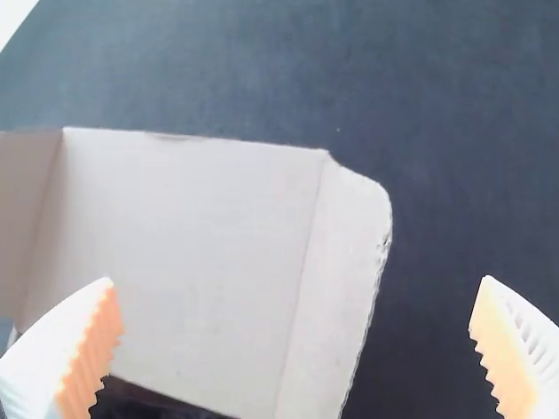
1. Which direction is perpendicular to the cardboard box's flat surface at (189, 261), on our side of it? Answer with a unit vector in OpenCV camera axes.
[-0.25, -0.25, -0.93]
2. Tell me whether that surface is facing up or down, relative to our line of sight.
Up
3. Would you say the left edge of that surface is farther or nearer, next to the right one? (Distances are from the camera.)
Farther
